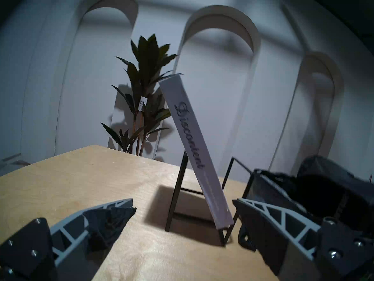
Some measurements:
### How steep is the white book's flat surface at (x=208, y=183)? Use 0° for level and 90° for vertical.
87°

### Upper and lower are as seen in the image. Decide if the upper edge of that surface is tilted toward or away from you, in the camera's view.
toward

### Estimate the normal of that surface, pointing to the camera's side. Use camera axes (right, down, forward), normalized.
x=-0.02, y=0.08, z=-1.00

